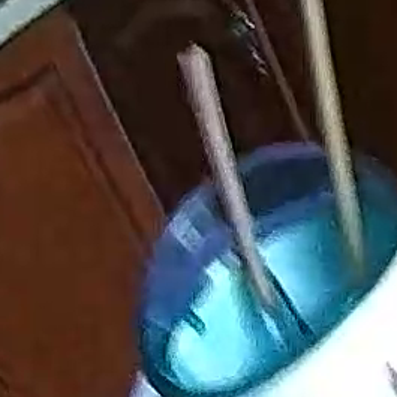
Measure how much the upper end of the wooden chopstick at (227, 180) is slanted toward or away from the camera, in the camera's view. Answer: away from the camera by 7 degrees
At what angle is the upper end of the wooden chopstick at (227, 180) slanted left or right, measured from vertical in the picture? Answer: left by 16 degrees
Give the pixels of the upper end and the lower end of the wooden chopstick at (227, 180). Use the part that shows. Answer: (192, 44) and (270, 314)
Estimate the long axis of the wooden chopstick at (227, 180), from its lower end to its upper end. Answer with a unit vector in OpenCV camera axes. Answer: [-0.34, -0.93, 0.11]
